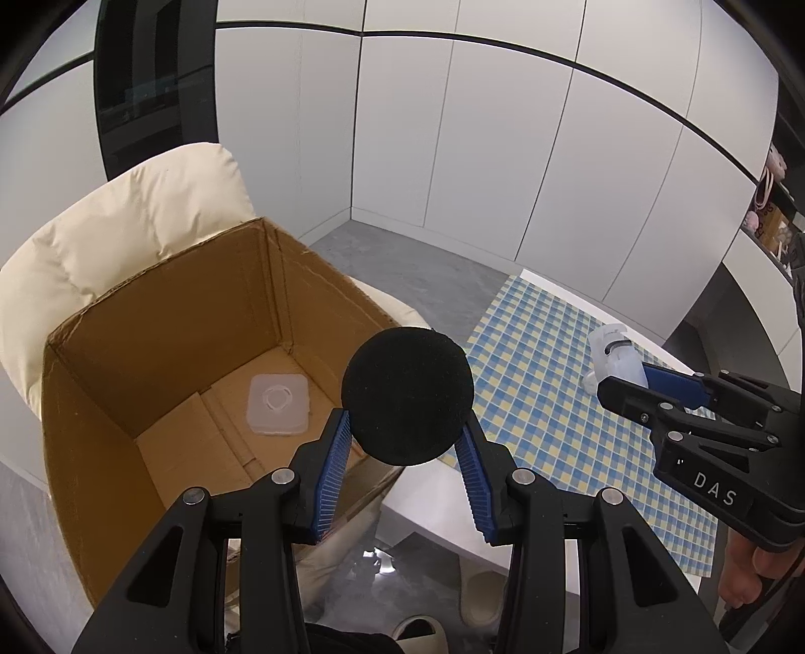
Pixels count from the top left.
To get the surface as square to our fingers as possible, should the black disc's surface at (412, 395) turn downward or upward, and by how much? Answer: Turn it downward by 18°
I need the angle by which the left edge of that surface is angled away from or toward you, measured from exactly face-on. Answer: Away from me by 5°
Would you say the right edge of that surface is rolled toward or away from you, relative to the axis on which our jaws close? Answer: Toward me
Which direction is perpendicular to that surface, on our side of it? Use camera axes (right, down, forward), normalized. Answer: x=-0.12, y=-0.09, z=-0.99
